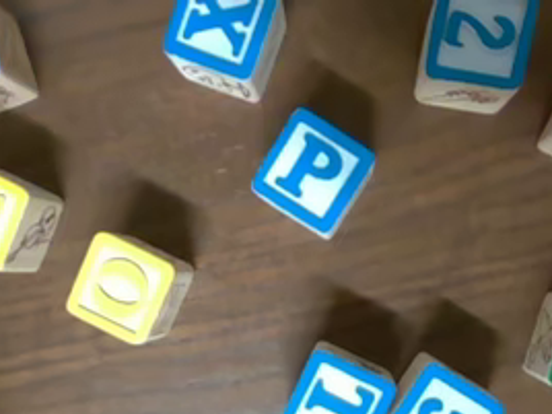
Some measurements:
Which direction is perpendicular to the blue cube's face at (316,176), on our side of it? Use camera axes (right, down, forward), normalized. x=-0.12, y=-0.10, z=-0.99
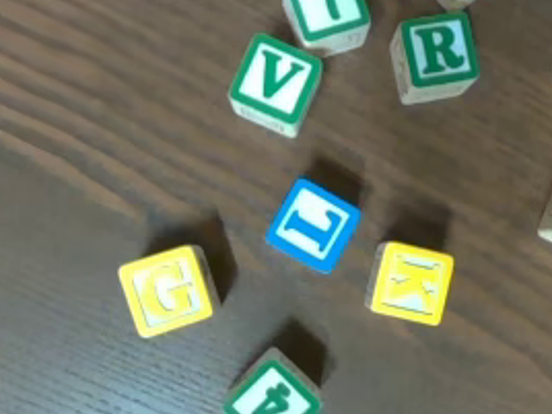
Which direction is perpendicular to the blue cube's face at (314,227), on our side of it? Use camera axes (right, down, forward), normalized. x=-0.03, y=-0.07, z=-1.00
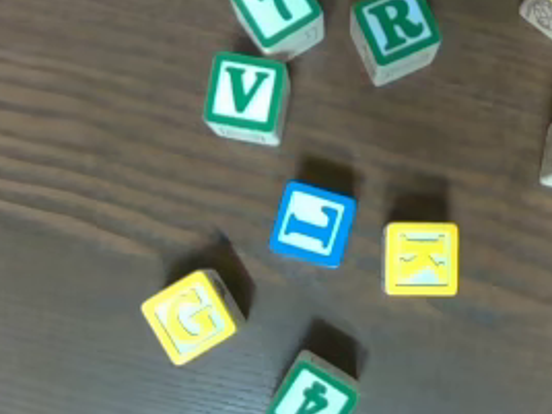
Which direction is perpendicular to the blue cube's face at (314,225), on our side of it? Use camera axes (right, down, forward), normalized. x=-0.11, y=-0.09, z=-0.99
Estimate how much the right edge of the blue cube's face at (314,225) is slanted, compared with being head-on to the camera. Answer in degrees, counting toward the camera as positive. 3
